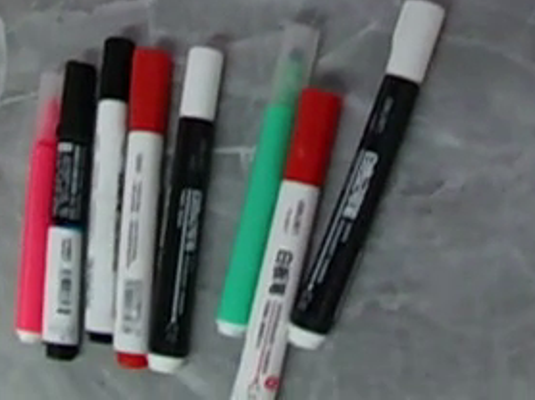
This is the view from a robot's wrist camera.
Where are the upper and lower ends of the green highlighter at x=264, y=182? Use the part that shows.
x=302, y=23 and x=227, y=335
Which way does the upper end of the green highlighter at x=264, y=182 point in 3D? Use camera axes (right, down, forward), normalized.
x=0.23, y=-0.97, z=0.04
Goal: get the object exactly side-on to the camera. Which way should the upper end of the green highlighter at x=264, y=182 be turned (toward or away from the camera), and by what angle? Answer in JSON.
{"turn": "toward", "degrees": 3}
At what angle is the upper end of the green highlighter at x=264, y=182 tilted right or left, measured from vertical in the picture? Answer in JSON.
{"direction": "right", "degrees": 14}
